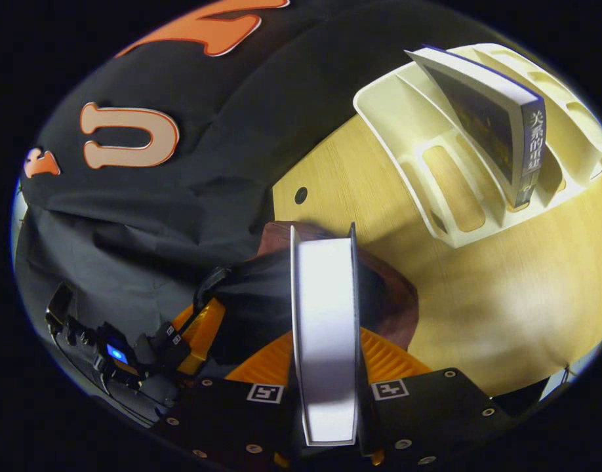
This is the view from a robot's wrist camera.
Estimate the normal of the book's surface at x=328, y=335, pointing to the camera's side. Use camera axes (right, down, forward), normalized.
[-0.14, -0.36, -0.92]
